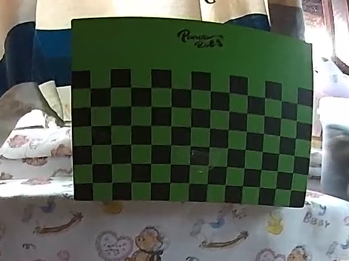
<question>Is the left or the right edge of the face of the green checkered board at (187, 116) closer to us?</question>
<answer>Left.</answer>
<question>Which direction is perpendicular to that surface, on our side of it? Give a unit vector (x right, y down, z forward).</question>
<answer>[0.14, 0.02, -0.99]</answer>
